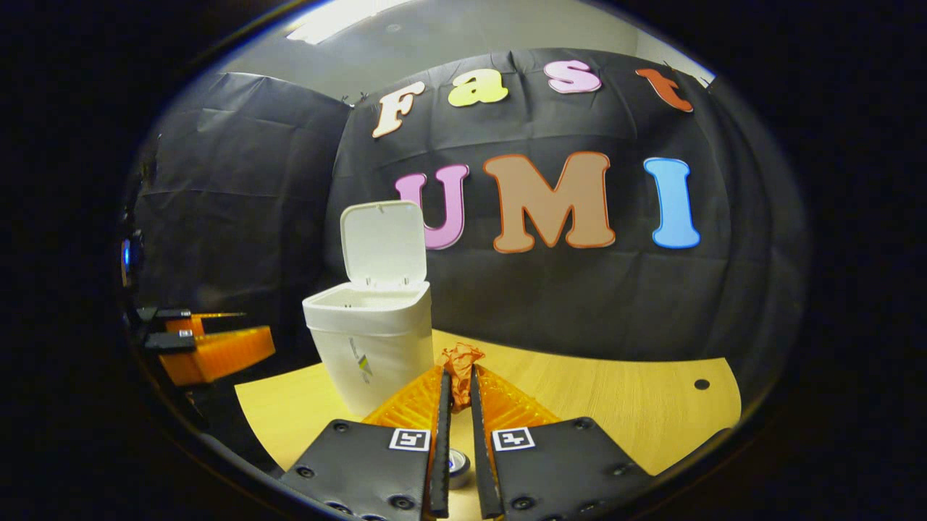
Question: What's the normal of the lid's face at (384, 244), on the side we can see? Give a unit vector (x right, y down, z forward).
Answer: x=-0.10, y=0.19, z=-0.98

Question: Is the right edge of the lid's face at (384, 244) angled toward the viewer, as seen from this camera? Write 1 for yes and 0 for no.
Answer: 1

